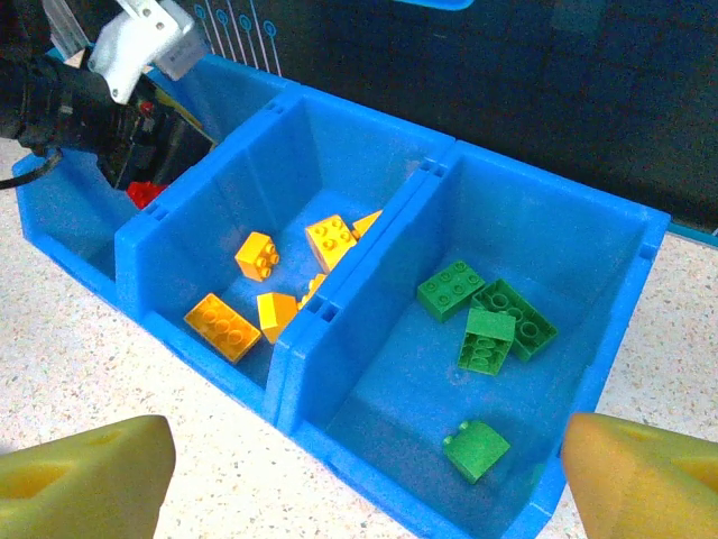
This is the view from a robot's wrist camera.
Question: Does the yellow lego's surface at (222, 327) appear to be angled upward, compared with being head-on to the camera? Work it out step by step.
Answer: Normal (right, down, forward): x=-0.07, y=-0.53, z=-0.85
Result: yes

